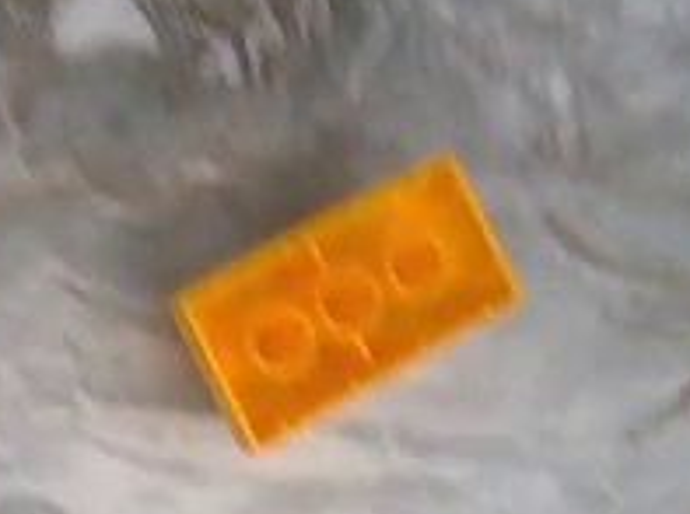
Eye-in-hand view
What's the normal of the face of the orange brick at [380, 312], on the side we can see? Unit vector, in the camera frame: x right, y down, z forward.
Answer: (0.55, -0.11, -0.83)
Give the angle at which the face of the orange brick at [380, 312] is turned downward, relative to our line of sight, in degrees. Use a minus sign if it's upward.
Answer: -5
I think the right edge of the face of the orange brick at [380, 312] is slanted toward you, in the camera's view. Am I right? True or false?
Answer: False.
